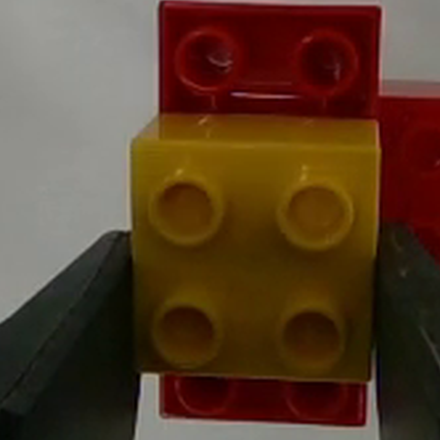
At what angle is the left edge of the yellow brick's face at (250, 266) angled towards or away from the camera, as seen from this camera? 6 deg away from the camera
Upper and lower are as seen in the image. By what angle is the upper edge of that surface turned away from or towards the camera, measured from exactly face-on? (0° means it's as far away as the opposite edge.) 18 deg towards the camera
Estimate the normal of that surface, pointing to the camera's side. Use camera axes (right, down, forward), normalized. [-0.12, 0.27, -0.96]
